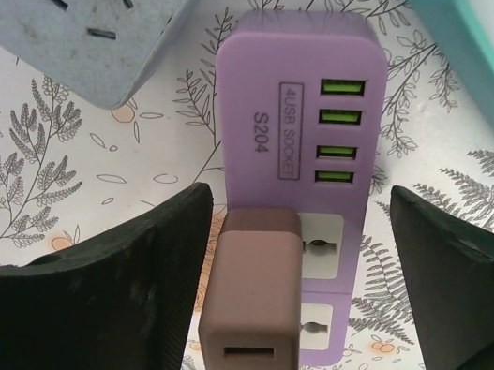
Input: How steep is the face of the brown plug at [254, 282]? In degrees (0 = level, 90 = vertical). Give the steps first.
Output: Normal (right, down, forward): x=-0.04, y=-0.71, z=-0.70
Up: x=-0.15, y=0.59, z=-0.79
Result: 82°
